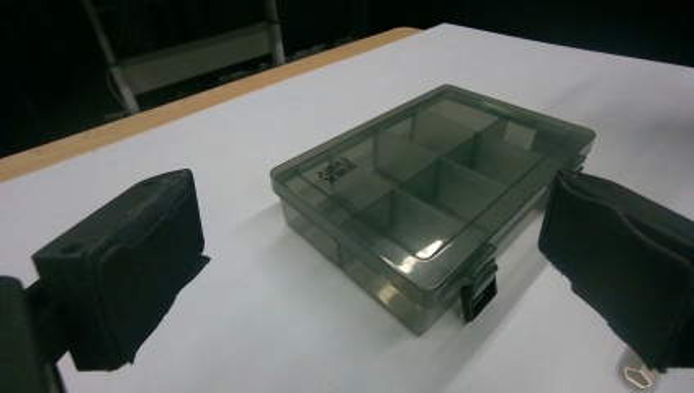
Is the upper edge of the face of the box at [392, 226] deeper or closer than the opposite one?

deeper

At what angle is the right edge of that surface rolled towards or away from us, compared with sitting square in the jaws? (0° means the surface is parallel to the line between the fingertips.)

towards us by 1 degree

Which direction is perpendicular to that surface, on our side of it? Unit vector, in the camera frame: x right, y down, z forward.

x=-0.02, y=-0.79, z=-0.61

